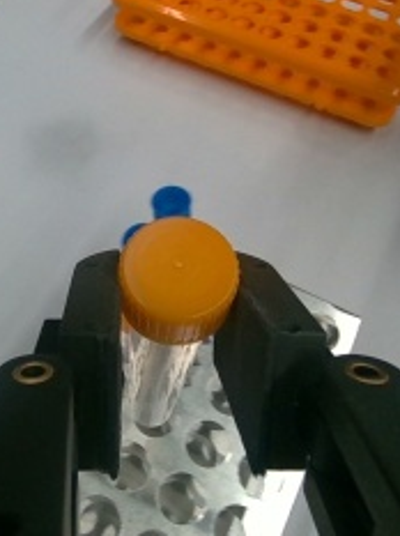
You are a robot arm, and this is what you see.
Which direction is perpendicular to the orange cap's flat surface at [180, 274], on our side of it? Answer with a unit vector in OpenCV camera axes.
(0.14, -0.56, -0.82)

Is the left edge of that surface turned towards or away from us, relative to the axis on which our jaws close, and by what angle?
Towards by 1°.

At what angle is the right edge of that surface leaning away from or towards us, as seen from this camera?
Away by 8°.

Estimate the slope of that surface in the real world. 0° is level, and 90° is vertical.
6°.

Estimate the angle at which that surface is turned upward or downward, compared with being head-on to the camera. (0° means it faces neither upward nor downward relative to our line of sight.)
Up by 34°.

